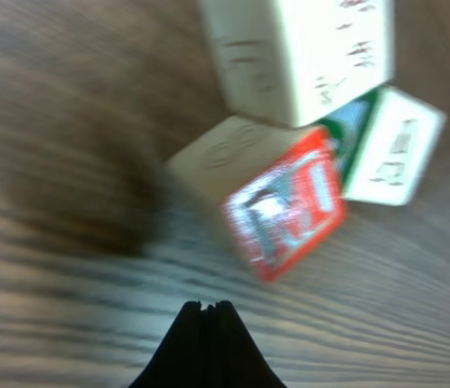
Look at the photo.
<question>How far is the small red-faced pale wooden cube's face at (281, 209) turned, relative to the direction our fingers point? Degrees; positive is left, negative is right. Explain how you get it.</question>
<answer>Normal (right, down, forward): (0.46, 0.33, -0.83)
Fingers: (-0.03, -0.44, 0.90)
Result: -26</answer>
